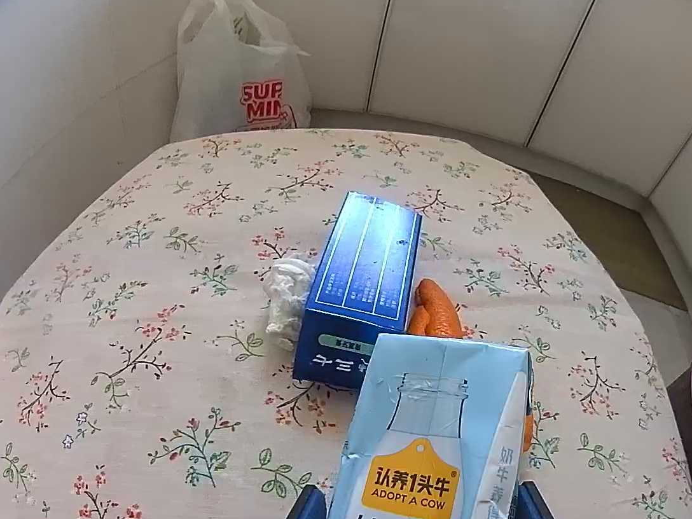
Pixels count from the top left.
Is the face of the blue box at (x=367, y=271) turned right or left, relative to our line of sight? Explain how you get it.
Normal (right, down, forward): (0.12, -0.68, -0.72)
Result: Right
